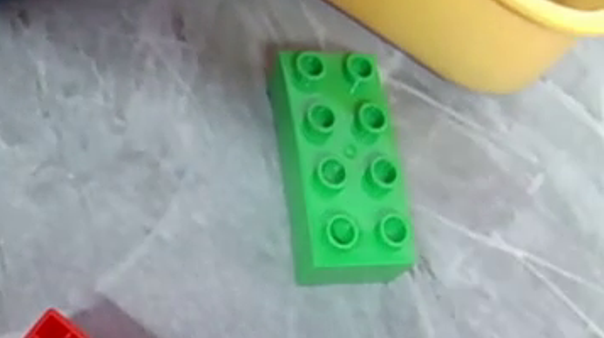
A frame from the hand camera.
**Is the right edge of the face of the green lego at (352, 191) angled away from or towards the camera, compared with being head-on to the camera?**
away from the camera

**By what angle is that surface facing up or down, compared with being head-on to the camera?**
up by 23°

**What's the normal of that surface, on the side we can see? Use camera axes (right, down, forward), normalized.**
(0.23, -0.40, -0.89)

